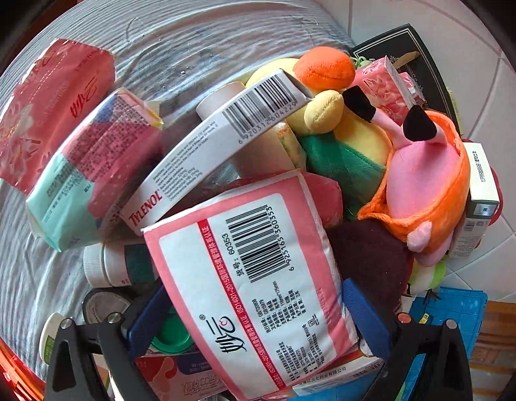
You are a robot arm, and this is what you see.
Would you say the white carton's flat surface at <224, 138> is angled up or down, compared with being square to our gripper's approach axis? down
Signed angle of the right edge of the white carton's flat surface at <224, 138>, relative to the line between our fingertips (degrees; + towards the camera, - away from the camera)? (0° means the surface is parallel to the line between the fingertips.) 3
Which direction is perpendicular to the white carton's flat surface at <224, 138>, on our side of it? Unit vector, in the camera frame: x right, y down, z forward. [-0.04, 0.37, -0.93]
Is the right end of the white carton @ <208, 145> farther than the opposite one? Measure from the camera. no
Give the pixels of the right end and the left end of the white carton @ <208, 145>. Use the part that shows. <301, 80> and <128, 225>
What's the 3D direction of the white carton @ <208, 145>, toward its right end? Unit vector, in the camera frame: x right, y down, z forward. [0.81, -0.54, -0.25]
